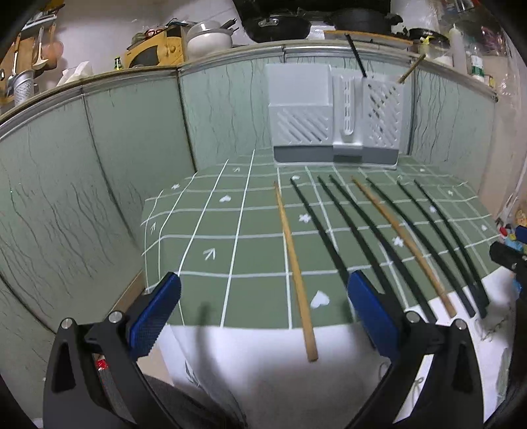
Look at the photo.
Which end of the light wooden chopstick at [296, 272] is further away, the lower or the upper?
The upper end

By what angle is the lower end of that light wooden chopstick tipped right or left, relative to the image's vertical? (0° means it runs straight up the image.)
12 degrees right

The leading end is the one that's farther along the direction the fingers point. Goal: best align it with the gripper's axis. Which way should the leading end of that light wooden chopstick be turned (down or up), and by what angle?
Turn it 22 degrees down

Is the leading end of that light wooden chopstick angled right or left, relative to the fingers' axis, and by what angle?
3 degrees left

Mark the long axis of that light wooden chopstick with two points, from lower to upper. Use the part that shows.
[313, 361] and [275, 182]

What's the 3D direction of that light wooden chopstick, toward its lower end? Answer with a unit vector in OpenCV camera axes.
(0.06, 0.58, -0.81)

